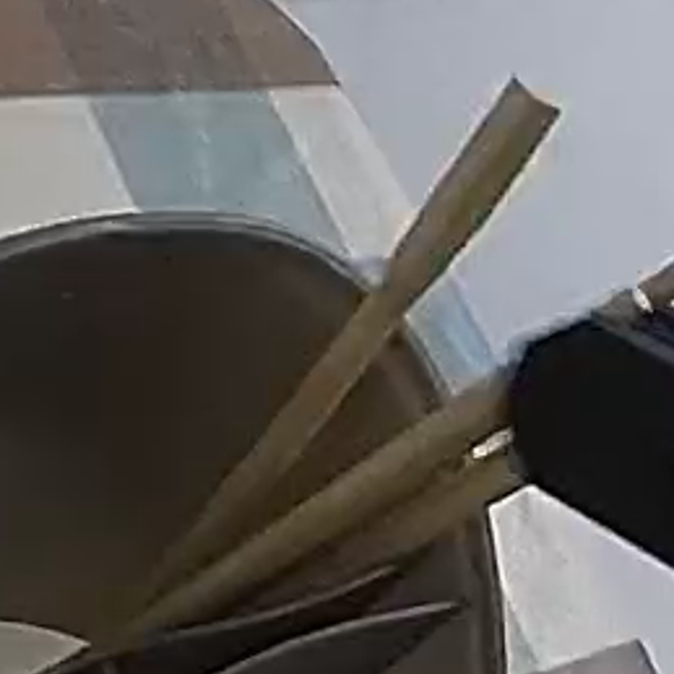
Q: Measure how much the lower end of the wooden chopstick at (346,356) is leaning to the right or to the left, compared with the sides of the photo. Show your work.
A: Ends: lower (144,609); upper (538,96)
Result: 38 degrees left
